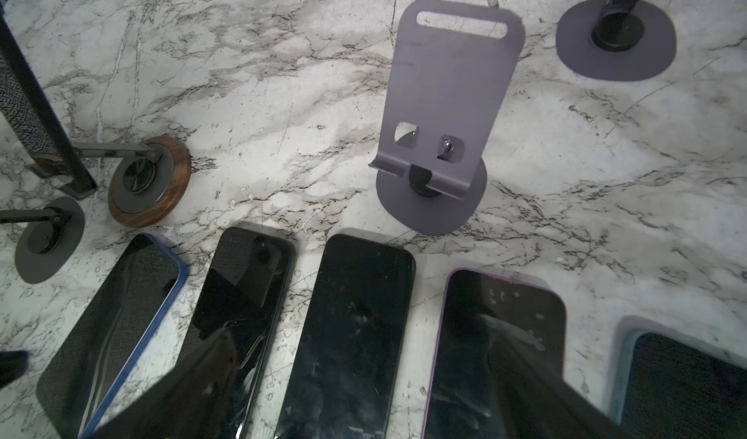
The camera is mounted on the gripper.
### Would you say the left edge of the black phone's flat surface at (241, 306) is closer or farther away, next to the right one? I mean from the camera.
farther away

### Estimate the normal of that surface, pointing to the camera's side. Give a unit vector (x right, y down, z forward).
[-0.18, -0.25, -0.95]

